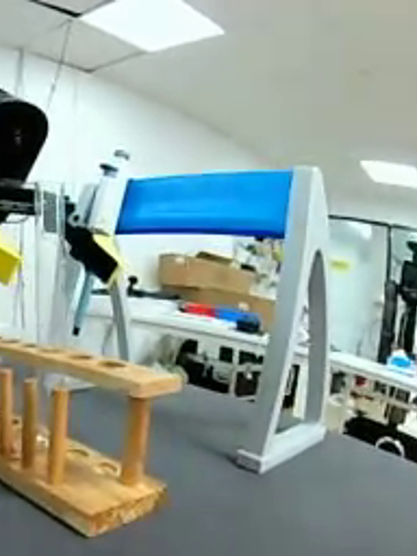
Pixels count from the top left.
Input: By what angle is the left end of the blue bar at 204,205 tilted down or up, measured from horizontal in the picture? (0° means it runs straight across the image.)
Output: 1 deg down.
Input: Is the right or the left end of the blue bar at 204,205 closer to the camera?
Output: The right end.
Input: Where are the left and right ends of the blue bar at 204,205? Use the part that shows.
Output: 111,210 and 297,208
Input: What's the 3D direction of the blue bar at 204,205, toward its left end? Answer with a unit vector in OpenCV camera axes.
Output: [-0.83, -0.06, 0.56]
